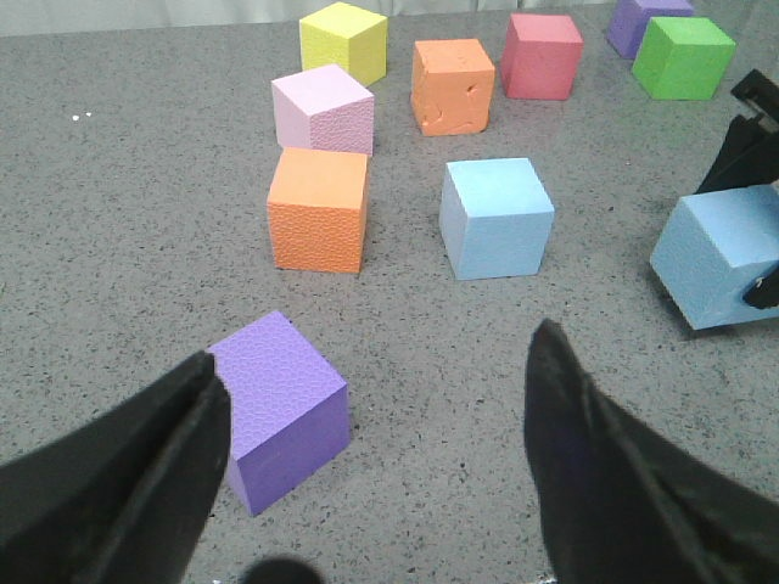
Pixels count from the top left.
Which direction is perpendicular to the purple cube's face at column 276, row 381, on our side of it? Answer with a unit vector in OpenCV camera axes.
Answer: (0.05, -0.67, -0.74)
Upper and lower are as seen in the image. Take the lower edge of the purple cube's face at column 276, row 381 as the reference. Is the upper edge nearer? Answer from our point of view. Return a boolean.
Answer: False
